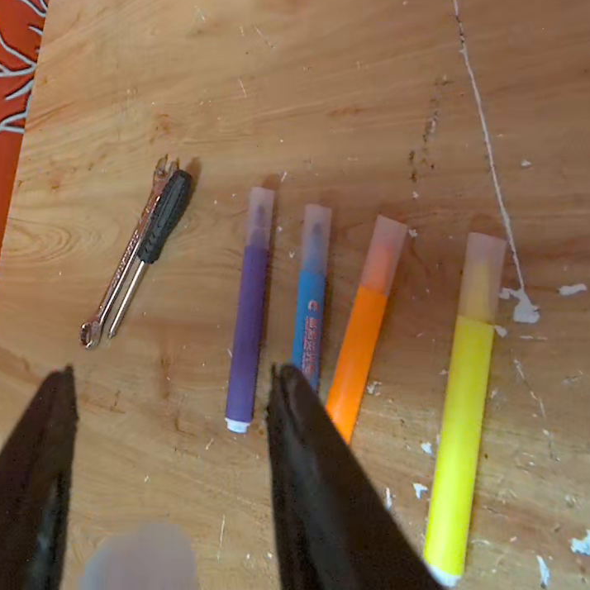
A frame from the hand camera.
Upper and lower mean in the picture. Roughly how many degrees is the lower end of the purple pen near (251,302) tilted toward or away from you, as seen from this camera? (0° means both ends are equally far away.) away from me by 1 deg
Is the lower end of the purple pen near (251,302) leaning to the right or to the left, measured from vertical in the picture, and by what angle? to the left by 6 deg
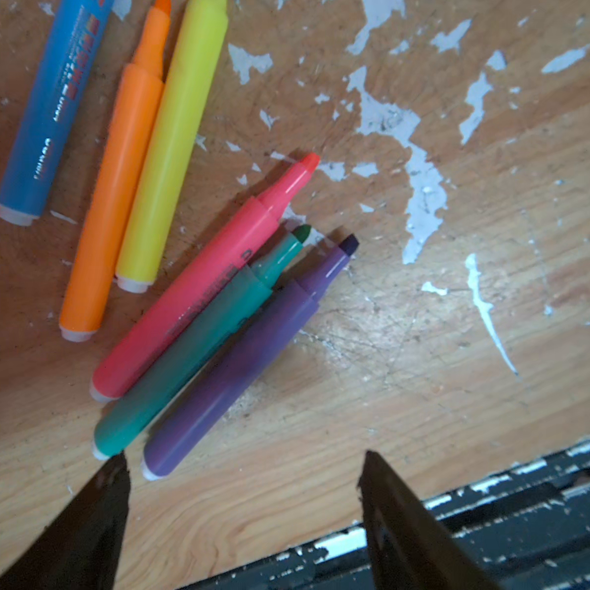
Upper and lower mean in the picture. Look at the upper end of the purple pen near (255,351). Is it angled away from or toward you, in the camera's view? toward me
